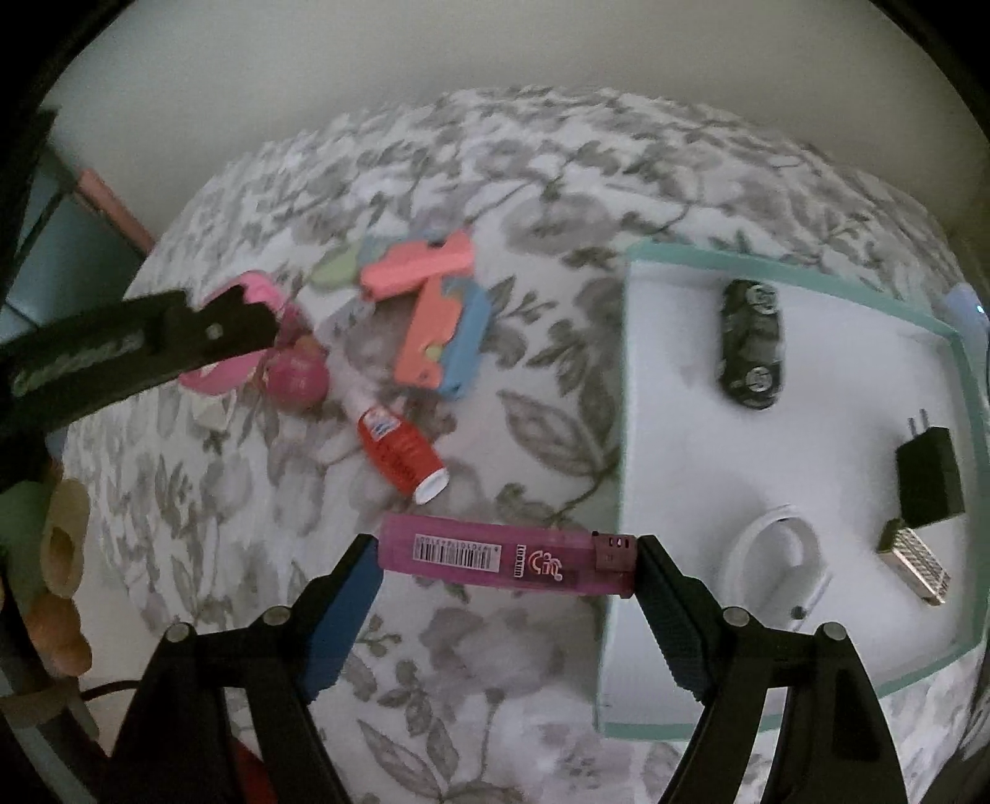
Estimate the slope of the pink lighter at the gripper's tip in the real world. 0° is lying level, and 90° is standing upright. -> 7°
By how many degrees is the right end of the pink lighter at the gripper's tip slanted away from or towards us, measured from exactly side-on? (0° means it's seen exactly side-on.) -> Towards by 3°
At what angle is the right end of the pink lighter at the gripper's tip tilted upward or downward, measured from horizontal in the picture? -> Down by 6°
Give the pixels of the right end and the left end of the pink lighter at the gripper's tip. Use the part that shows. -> x=636, y=567 and x=377, y=538
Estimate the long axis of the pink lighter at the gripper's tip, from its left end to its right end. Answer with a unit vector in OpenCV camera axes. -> x=0.99, y=0.08, z=-0.12
